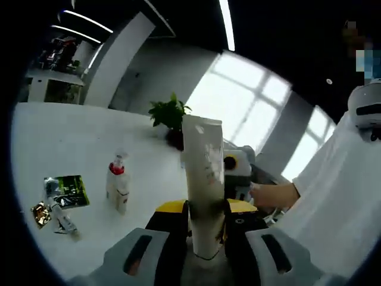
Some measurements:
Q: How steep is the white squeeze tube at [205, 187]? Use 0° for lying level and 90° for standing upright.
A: 58 degrees
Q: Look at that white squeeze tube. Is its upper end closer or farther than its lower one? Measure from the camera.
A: closer
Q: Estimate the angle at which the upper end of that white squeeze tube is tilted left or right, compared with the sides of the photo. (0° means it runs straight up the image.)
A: 2 degrees left
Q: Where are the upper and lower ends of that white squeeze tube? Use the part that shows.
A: [203, 114] and [207, 259]
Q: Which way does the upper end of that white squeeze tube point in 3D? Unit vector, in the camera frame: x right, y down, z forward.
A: [-0.05, -0.99, -0.11]
